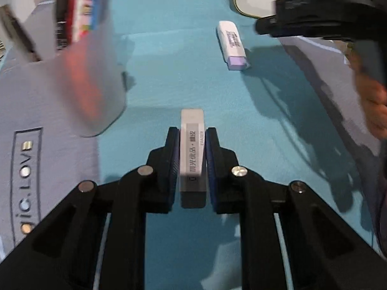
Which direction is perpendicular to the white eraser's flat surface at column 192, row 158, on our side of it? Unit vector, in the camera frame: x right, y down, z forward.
[0.05, -0.30, -0.95]
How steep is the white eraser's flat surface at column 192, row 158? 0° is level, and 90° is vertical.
5°
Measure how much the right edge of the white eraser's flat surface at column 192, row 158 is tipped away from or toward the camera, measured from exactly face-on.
Away by 3°
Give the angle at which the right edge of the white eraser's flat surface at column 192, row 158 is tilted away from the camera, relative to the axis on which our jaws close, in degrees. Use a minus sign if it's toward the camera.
2
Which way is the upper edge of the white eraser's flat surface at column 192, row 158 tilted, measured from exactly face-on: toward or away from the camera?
Away
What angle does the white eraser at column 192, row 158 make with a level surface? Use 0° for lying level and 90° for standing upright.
3°
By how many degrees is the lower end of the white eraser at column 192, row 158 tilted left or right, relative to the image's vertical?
Right by 1°
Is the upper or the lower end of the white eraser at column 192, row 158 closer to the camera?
Lower
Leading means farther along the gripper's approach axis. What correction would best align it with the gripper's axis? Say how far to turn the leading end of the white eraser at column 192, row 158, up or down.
Turn it down by 39°
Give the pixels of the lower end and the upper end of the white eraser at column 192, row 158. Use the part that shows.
column 193, row 208 and column 192, row 109
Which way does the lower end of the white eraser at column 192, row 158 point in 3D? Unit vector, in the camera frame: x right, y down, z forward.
[0.02, 0.95, -0.31]
